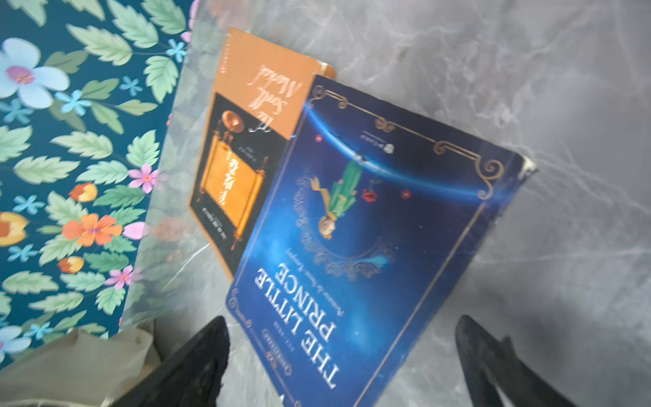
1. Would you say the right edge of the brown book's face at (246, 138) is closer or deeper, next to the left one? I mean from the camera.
Closer
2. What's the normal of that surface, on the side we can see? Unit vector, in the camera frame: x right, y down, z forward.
(-0.60, 0.00, -0.80)
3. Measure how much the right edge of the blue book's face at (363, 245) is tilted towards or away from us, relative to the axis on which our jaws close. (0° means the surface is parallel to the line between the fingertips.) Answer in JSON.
{"direction": "towards", "degrees": 34}
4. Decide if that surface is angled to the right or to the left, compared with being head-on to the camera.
Left
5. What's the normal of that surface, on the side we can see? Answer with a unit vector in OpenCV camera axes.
(-0.60, -0.06, -0.80)
